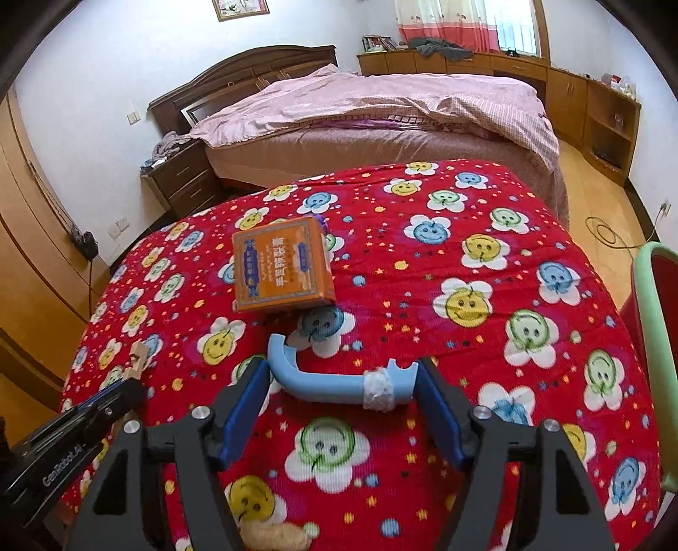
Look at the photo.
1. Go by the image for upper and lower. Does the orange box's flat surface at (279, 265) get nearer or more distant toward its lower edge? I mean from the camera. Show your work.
Normal (right, down, forward): x=-0.07, y=-0.21, z=-0.97
Result: Nearer
